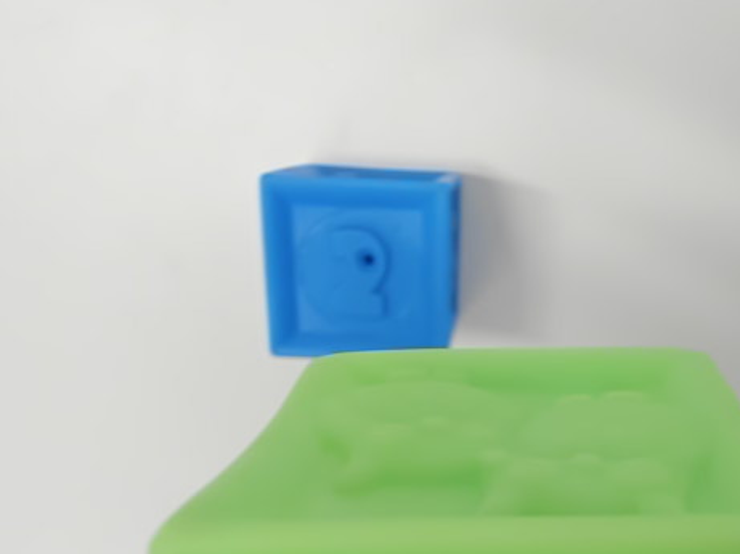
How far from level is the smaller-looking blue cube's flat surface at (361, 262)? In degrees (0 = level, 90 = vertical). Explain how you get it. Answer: Normal (right, down, forward): (-0.20, 0.15, -0.97)
Up: (-0.19, 0.16, -0.97)
Result: 1°
